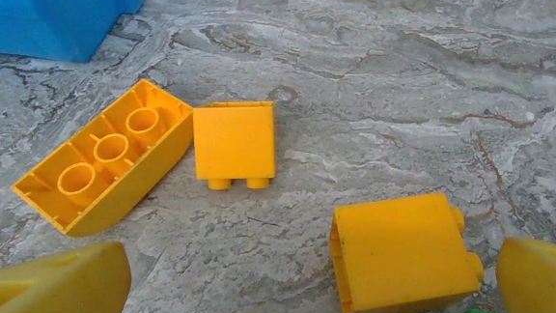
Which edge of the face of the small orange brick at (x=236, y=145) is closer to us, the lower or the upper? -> upper
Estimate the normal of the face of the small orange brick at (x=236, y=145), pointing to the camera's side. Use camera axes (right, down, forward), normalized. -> x=-0.06, y=0.20, z=-0.98
